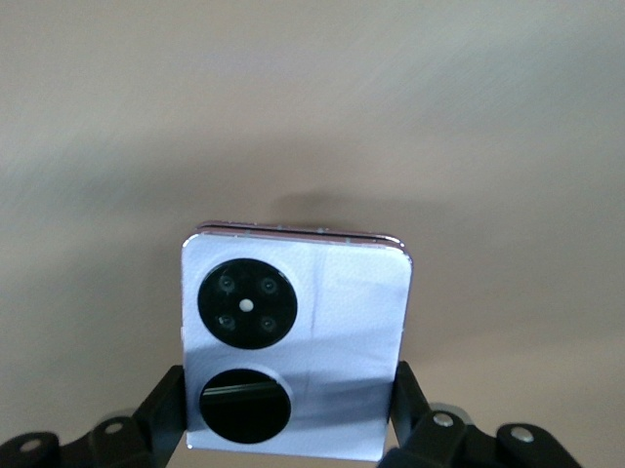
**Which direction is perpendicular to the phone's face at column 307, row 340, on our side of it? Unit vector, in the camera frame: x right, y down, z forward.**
(0.02, 0.28, -0.96)

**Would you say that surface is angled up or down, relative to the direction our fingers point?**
Down

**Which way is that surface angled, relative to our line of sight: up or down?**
Down

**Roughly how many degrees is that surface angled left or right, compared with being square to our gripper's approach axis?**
1 degree right

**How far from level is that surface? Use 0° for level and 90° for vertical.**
1 degree

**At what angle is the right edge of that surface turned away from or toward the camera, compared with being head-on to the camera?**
1 degree away

